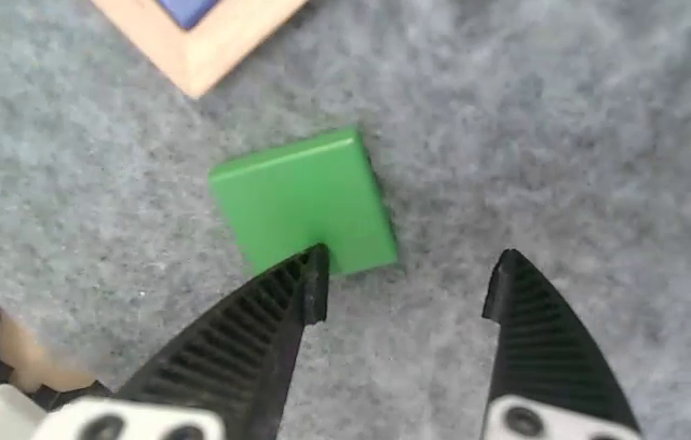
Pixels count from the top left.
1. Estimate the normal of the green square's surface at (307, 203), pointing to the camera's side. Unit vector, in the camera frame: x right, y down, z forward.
[-0.05, 0.55, -0.84]
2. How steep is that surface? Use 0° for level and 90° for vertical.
2 degrees.
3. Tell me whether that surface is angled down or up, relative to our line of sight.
Down.
